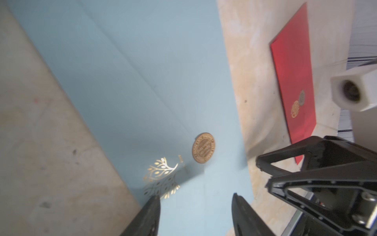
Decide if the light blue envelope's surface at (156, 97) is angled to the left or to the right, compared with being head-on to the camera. right
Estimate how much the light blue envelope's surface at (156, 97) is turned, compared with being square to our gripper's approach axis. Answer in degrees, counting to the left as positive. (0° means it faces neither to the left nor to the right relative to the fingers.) -35
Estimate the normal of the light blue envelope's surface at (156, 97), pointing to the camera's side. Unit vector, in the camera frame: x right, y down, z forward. (0.53, 0.12, -0.84)
